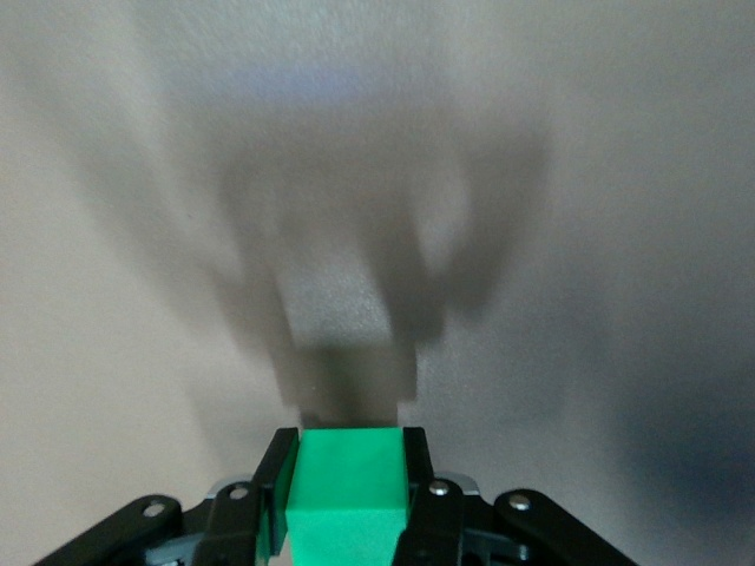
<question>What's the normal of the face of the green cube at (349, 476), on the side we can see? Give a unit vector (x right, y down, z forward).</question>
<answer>[-0.03, -0.91, -0.42]</answer>
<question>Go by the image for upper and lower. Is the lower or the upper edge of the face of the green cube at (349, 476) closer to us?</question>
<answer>the lower edge</answer>
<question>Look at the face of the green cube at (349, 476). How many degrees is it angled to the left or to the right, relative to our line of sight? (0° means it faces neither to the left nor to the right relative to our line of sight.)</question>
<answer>5° to the left</answer>
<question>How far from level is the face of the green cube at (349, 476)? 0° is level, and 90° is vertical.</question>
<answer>89°</answer>
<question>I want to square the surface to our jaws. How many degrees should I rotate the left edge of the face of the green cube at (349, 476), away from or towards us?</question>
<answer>turn it 1° towards us</answer>
